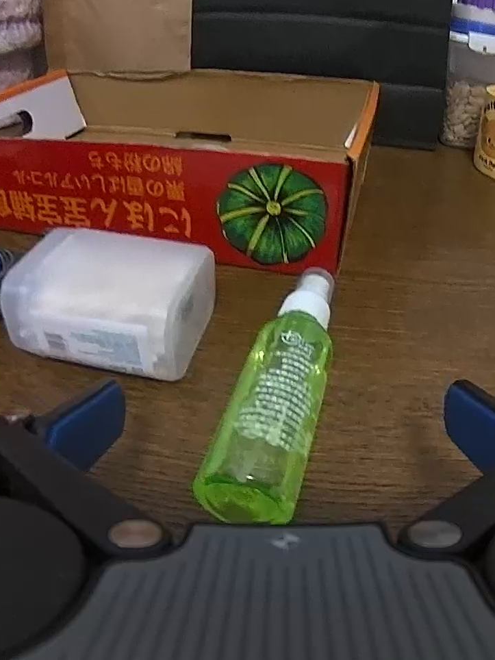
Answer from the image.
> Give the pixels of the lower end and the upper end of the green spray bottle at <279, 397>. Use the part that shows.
<242, 526> and <314, 267>
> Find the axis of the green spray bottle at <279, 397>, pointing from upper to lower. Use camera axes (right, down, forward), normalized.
x=-0.25, y=0.63, z=-0.74
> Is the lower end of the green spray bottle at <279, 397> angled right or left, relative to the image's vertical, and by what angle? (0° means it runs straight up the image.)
16 deg left.
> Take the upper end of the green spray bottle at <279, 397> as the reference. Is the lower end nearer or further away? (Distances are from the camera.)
Nearer.
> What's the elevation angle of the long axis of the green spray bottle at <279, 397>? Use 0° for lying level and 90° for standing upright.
1 deg.
